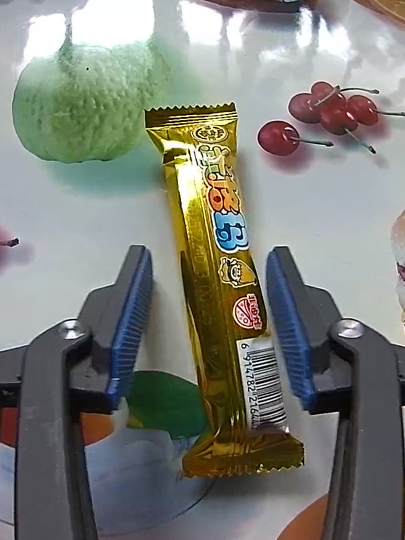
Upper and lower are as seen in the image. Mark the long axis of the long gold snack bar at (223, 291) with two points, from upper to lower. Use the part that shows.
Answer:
(186, 104) and (259, 474)
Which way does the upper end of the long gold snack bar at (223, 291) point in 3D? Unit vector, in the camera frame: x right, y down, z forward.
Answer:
(-0.17, -0.96, 0.23)
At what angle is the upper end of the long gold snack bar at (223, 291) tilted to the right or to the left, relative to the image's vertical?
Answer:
11 deg to the left.
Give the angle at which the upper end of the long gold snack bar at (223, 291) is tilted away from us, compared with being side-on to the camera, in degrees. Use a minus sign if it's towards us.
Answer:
13
